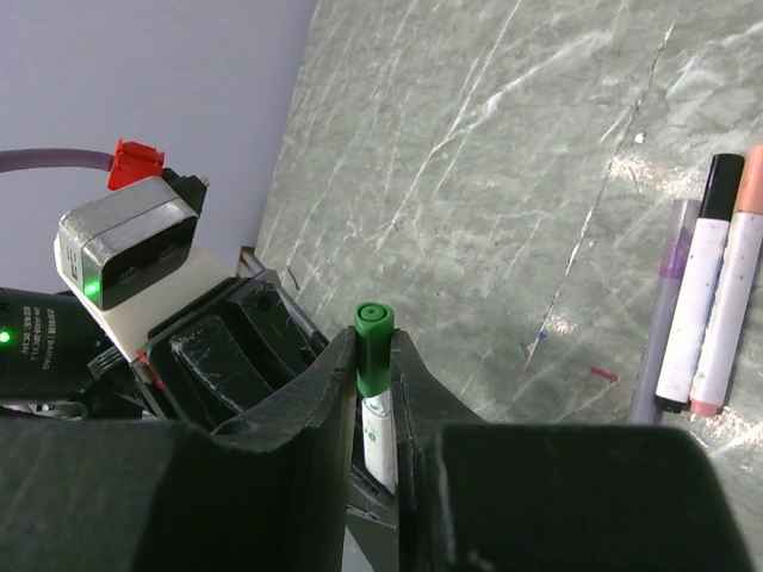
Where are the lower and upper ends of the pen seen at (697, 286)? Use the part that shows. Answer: (667, 410) and (729, 154)
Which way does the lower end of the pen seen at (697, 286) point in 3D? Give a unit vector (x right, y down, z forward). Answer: x=-0.19, y=0.98, z=0.07
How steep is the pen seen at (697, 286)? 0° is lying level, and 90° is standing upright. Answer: 1 deg
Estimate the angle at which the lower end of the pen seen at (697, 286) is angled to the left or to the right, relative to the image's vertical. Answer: left by 14 deg
